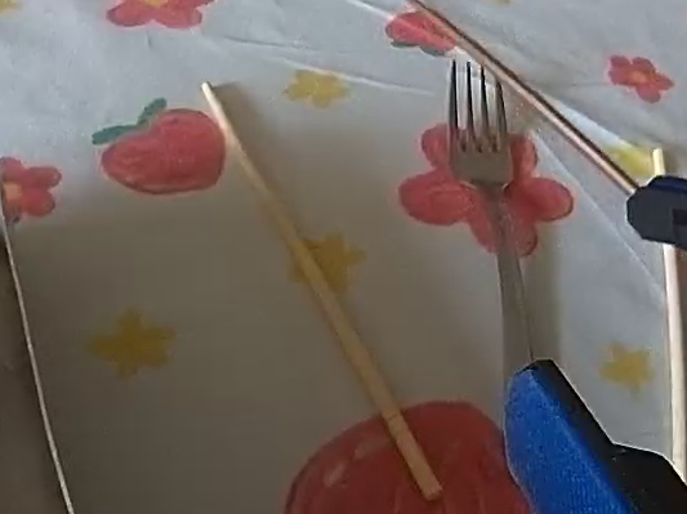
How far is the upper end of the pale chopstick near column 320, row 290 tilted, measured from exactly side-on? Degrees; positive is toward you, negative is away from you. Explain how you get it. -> Ends: upper column 201, row 84; lower column 439, row 497
Axis, lower to upper (right, down, forward): x=-0.45, y=-0.72, z=0.52
Result: -34
